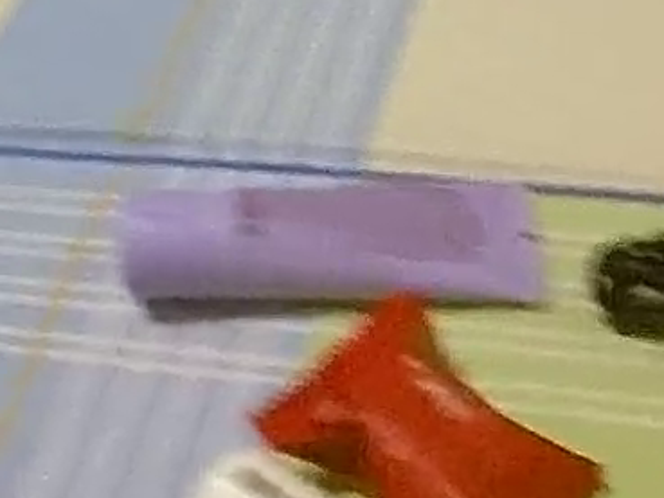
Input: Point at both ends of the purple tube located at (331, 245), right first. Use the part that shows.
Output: (542, 234) and (119, 256)
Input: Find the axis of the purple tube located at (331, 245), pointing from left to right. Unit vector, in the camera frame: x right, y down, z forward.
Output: x=0.99, y=-0.05, z=0.12
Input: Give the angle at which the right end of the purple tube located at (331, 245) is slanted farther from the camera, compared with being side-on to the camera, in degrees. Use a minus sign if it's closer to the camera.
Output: 7
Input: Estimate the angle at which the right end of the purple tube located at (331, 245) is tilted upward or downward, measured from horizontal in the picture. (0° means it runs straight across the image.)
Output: Up by 3 degrees
